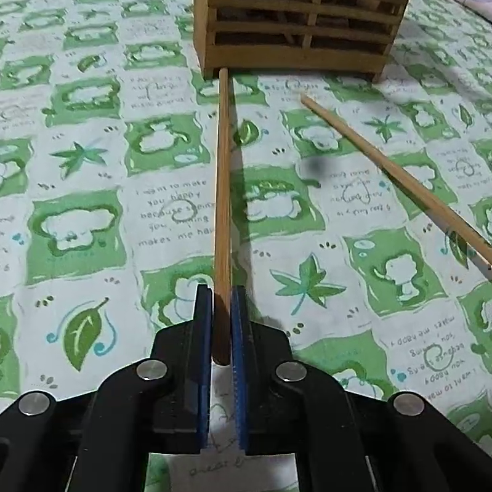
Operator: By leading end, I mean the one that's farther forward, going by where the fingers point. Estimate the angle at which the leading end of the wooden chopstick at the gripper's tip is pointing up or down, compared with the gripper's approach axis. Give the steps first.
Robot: Ends: upper <224, 68>; lower <220, 365>
Axis, lower to upper (right, down, forward): x=-0.03, y=-0.81, z=0.59
Fingers: x=-0.07, y=-0.37, z=0.93
Result: up by 32 deg
